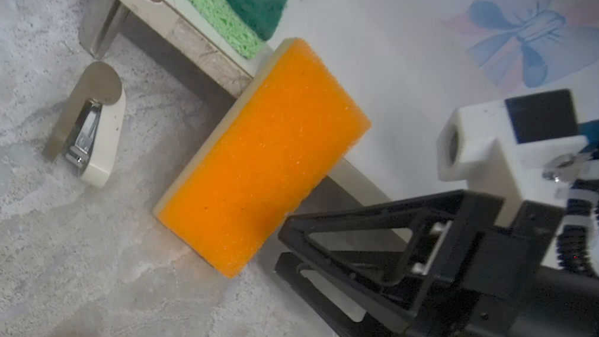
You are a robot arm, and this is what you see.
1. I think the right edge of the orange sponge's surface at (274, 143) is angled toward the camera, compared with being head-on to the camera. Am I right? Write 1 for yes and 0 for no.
0
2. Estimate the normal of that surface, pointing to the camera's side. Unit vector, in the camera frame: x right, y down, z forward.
[0.48, 0.19, -0.86]
